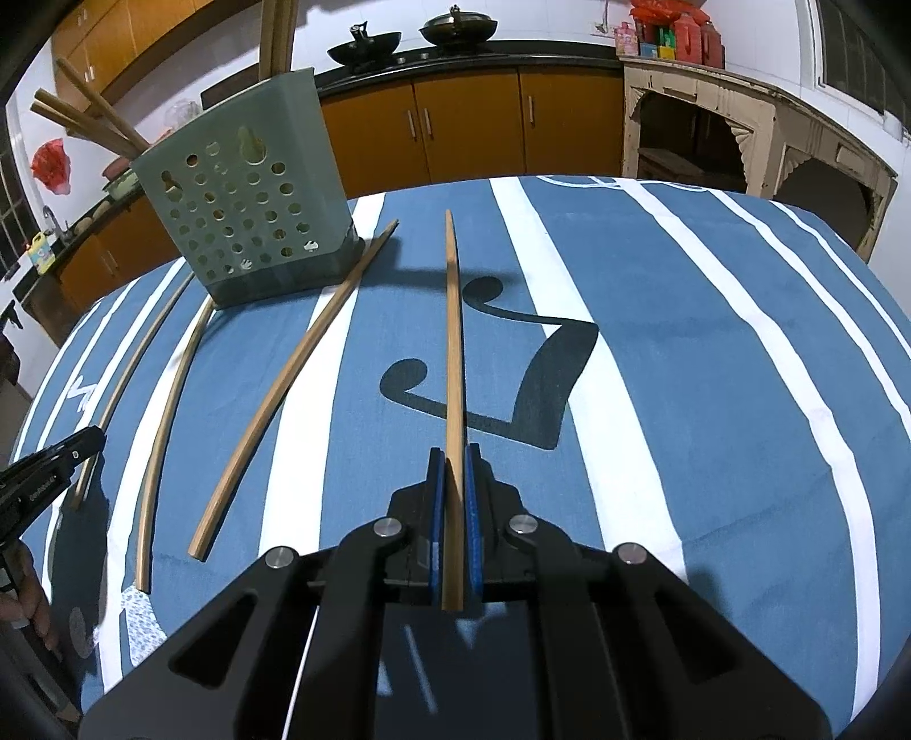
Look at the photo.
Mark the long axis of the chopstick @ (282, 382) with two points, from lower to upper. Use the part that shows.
(195, 558) and (398, 220)
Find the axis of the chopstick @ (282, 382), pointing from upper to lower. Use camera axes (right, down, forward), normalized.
[-0.25, 0.76, -0.60]
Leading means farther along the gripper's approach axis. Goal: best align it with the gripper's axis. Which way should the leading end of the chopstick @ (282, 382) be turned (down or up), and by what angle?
Turn it down by 37°.
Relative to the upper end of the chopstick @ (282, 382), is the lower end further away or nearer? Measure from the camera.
Nearer.
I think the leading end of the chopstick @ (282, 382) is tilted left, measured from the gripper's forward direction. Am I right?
No.
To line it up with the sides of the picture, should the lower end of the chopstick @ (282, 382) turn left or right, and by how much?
Turn it right by 31°.
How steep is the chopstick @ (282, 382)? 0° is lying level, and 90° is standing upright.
0°.
